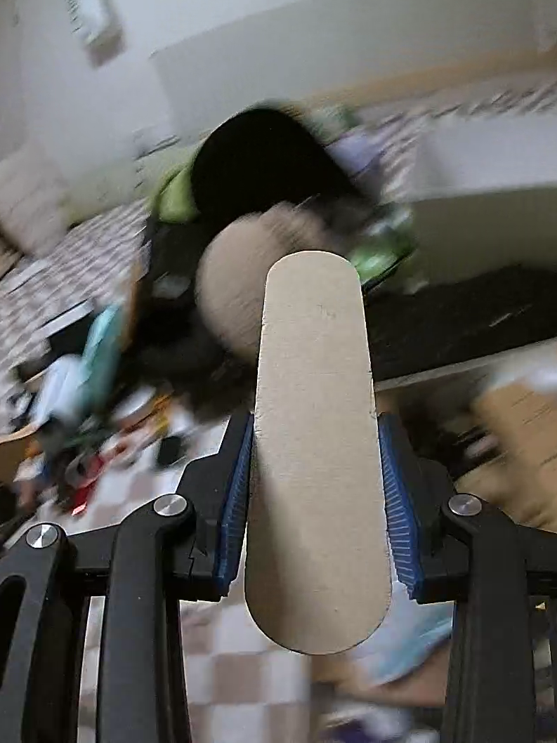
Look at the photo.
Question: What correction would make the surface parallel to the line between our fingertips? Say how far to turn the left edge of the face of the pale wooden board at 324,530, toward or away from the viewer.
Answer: Turn it away from the viewer by 2°

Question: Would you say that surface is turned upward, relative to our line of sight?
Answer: Yes

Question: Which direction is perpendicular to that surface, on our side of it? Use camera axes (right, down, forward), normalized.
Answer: x=-0.04, y=-0.52, z=-0.86

